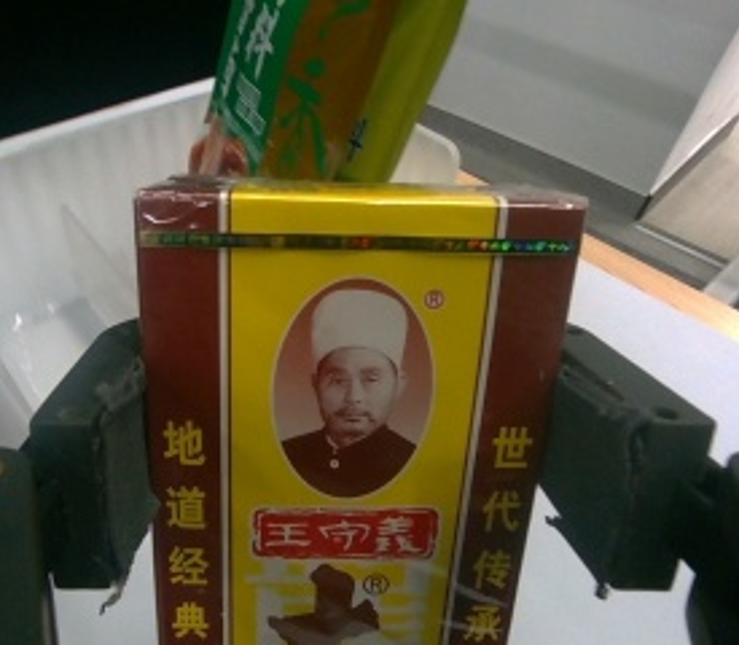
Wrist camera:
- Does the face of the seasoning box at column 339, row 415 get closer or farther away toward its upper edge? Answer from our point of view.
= closer
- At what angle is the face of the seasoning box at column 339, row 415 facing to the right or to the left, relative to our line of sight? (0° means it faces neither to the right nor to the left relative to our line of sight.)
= right by 6°
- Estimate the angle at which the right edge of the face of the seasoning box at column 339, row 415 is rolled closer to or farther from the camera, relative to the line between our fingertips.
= 0°
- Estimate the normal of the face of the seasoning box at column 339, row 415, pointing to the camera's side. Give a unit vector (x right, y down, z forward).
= (0.14, 0.28, -0.95)
